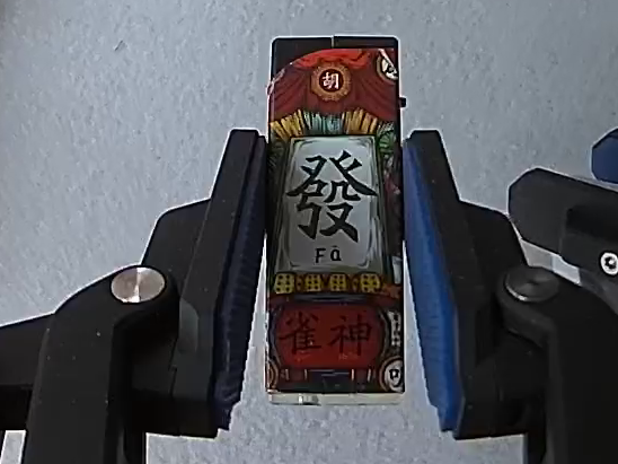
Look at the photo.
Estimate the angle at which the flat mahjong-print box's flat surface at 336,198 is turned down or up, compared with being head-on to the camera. Up by 12 degrees
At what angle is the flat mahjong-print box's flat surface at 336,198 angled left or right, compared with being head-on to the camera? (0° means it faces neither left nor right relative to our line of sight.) Left by 1 degree
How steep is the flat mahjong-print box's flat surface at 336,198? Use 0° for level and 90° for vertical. 13 degrees
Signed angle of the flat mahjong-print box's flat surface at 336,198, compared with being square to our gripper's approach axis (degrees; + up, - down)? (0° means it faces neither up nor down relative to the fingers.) 45
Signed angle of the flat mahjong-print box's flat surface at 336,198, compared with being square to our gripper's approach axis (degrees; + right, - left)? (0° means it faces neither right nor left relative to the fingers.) -4
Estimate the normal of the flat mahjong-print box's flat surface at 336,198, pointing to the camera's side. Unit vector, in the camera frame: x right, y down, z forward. (-0.06, -0.16, -0.99)
